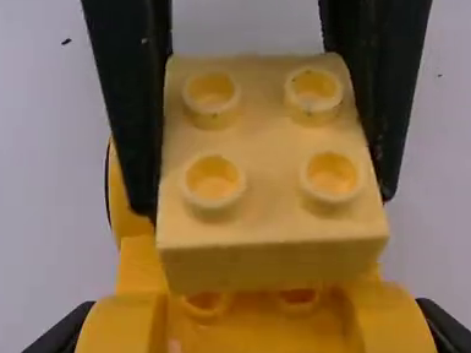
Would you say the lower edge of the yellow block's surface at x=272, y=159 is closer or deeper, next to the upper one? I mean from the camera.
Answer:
closer
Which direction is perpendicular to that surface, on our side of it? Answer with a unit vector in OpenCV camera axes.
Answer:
[-0.04, -0.50, -0.86]
